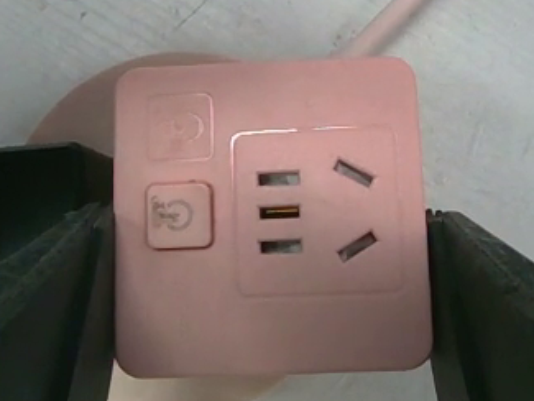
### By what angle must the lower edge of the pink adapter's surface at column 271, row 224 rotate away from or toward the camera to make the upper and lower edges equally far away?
turn it 4° away from the camera

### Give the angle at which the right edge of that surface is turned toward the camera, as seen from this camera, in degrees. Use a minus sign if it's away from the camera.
5

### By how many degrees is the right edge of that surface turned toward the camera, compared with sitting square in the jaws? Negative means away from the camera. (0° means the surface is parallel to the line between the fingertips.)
4

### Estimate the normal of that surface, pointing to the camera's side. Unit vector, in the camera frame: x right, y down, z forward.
[-0.09, -0.10, -0.99]

